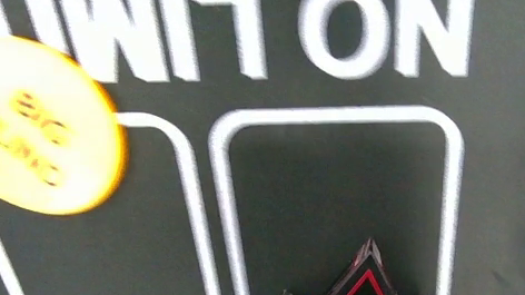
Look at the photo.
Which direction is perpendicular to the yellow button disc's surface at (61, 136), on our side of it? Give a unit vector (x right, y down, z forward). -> (-0.19, 0.21, -0.96)
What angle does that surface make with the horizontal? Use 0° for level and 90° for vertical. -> 2 degrees
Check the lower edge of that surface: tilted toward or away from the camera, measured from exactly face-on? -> away from the camera
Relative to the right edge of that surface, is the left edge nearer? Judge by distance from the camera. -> no
